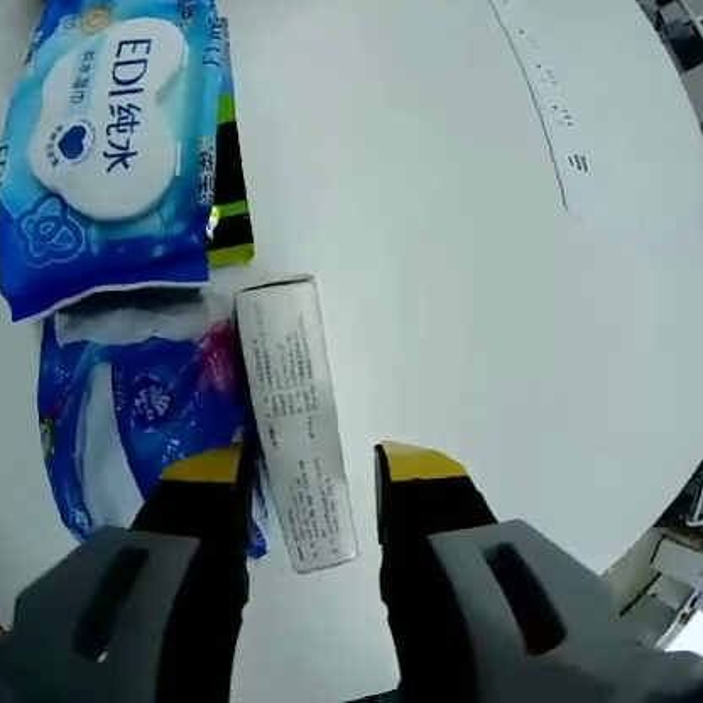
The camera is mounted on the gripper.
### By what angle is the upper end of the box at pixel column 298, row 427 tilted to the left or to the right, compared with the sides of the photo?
10° left.

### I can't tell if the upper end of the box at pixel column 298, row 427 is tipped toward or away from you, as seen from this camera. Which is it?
Toward.

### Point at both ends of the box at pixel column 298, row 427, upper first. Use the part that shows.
column 273, row 281 and column 326, row 568

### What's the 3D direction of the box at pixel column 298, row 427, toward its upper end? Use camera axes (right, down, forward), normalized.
[-0.15, -0.97, -0.17]

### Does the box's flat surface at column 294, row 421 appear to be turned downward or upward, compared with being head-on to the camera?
Down.

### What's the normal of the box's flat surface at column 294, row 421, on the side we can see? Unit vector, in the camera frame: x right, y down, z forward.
[0.27, 0.12, -0.95]

